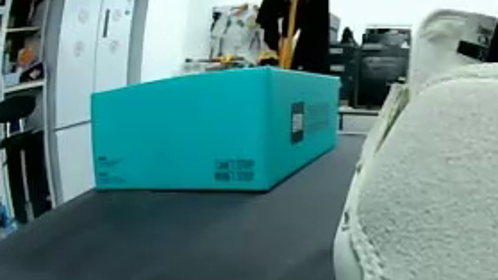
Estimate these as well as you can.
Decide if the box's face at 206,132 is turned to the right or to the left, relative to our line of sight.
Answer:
to the left
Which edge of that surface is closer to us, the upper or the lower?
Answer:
the upper edge
